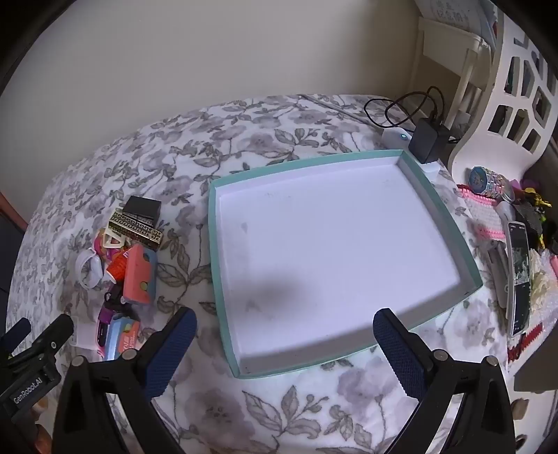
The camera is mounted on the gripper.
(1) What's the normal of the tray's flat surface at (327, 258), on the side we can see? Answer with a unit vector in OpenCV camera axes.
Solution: x=-0.08, y=-0.53, z=-0.85
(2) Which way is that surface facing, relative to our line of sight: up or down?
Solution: up
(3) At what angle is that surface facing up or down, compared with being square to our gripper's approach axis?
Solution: 41° up
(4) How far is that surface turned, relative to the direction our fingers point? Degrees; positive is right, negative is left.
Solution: -5
